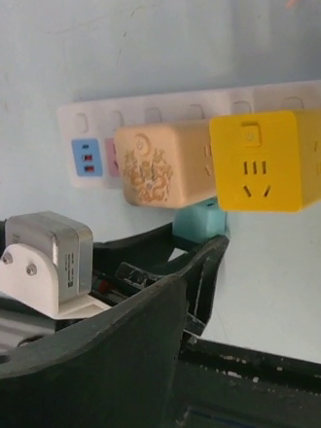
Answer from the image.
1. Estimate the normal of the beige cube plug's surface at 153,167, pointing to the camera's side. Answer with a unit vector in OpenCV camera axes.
[-0.65, 0.25, -0.72]
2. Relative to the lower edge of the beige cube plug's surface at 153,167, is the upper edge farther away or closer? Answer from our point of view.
Closer
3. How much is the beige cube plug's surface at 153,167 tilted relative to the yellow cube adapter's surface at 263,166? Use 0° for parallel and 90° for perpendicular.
1 degree
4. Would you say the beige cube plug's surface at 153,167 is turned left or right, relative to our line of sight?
Left
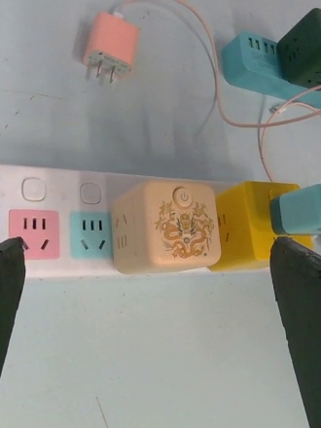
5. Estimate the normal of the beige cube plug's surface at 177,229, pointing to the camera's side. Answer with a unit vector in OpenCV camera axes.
[0.47, -0.20, -0.86]
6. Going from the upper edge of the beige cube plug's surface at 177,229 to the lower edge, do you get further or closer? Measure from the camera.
Closer
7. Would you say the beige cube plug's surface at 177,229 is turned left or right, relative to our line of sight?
Right
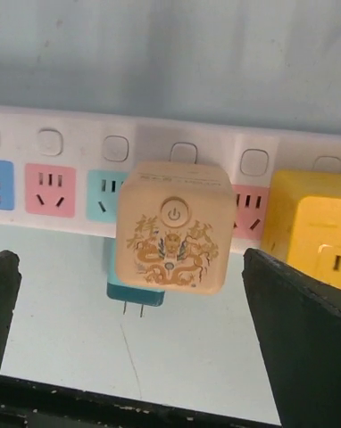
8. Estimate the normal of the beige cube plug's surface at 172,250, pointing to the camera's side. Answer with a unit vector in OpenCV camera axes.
[-0.06, 0.31, -0.95]
